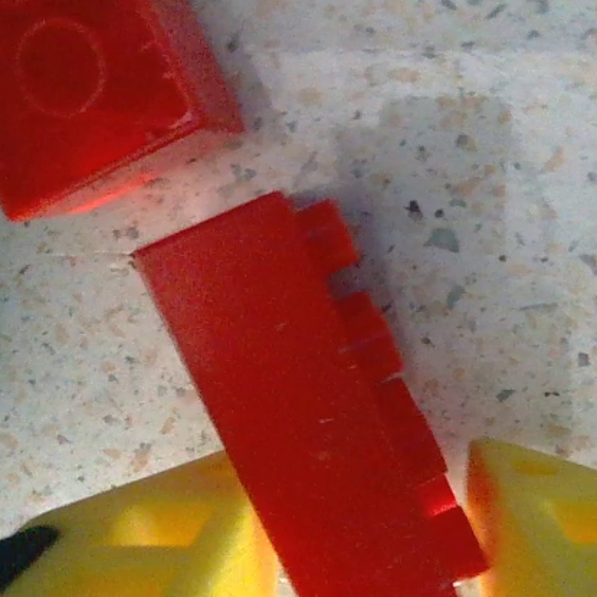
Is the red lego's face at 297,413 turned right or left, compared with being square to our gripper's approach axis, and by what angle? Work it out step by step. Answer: Normal (right, down, forward): (-0.06, 0.16, -0.98)
Fingers: (0.11, -0.51, 0.86)
Result: right by 4°
